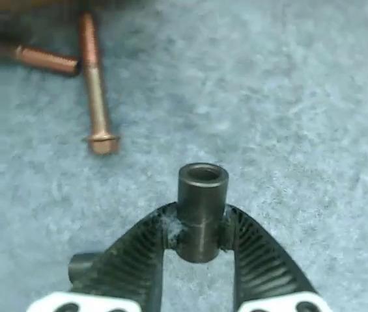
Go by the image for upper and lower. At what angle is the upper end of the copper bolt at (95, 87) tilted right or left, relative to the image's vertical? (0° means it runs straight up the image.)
8° left

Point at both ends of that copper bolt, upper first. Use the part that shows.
(85, 12) and (104, 154)

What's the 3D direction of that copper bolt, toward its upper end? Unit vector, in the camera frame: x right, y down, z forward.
(-0.12, -0.99, -0.04)

